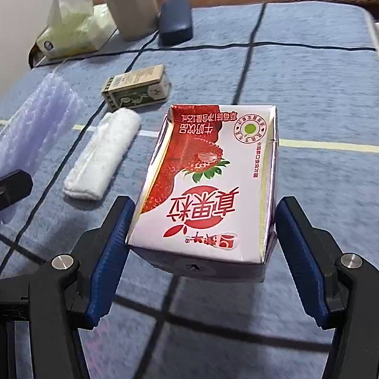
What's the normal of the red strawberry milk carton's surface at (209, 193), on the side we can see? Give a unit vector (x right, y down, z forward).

[-0.23, -0.49, -0.84]

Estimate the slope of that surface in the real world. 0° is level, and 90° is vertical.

4 degrees

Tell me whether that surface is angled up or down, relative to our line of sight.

Up

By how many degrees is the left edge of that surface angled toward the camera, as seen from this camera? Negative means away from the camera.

-12

